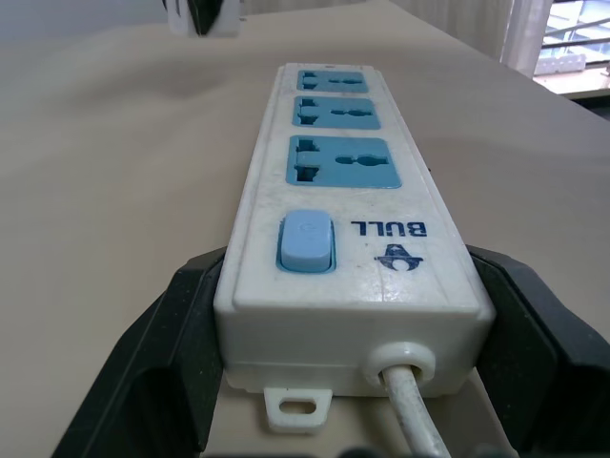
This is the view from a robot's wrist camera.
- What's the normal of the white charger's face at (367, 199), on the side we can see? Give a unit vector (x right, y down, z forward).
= [0.01, -0.79, -0.61]
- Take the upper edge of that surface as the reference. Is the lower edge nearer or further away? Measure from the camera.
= Nearer.
